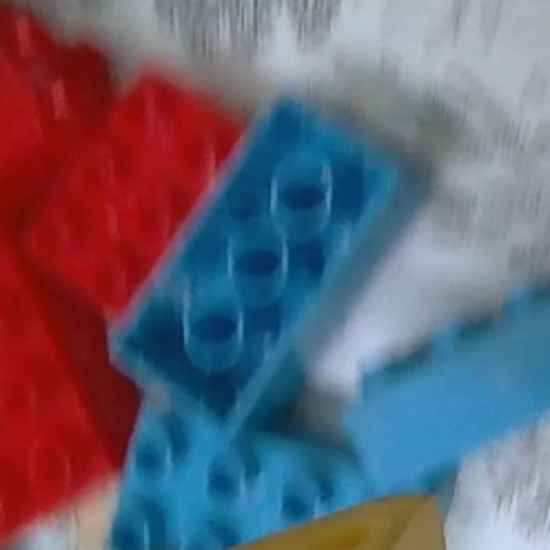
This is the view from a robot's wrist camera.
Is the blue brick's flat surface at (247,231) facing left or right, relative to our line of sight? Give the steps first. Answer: Normal (right, down, forward): [-0.48, 0.03, -0.88]
Result: left
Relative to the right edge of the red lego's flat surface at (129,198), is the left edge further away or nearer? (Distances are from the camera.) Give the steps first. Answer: Normal (right, down, forward): [-0.45, 0.02, -0.89]
Result: further away
